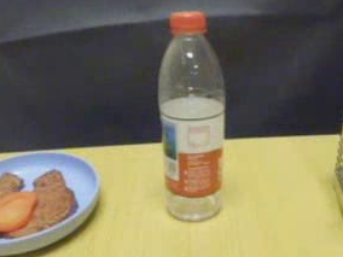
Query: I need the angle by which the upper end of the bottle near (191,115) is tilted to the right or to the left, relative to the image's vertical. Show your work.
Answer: Ends: upper (185,11); lower (192,220)
Result: 2 deg left
